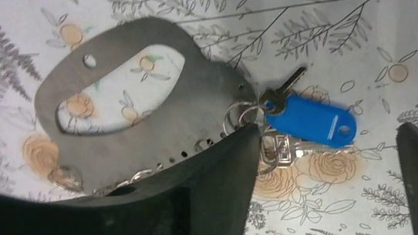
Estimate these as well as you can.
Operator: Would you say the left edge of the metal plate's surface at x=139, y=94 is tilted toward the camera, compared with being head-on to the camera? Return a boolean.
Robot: False
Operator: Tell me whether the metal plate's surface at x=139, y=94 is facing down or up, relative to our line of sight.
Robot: Down.
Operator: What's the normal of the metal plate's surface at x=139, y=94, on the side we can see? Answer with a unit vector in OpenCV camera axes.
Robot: (-0.44, 0.44, -0.78)
